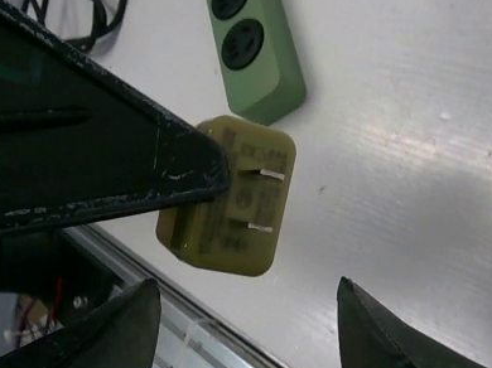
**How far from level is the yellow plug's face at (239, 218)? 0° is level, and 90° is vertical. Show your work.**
Normal (right, down, forward): [0.30, -0.01, -0.95]
Up: [-0.65, -0.22, -0.73]
Result: 60°

